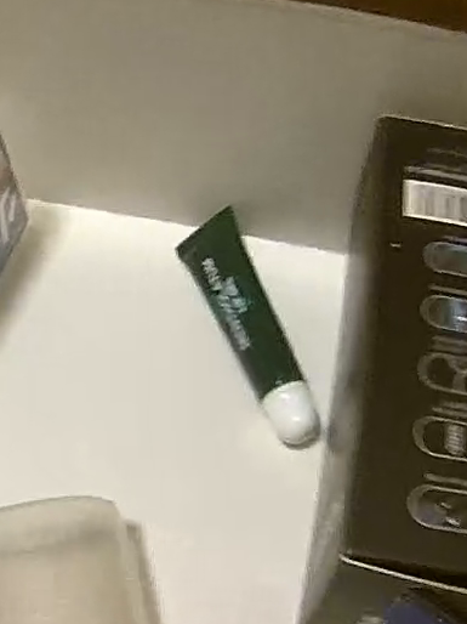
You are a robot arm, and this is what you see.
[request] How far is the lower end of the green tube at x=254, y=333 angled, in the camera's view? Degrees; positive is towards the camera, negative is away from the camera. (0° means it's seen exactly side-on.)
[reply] 27
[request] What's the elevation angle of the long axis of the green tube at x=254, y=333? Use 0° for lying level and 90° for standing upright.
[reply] 1 degree
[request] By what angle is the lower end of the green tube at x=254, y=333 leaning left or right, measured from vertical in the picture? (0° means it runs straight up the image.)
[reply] 25 degrees right
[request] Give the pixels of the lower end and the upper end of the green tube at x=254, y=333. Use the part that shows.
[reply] x=305, y=448 and x=200, y=219
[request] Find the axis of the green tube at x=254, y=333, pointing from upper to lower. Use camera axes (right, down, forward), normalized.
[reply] x=0.37, y=0.80, z=-0.47
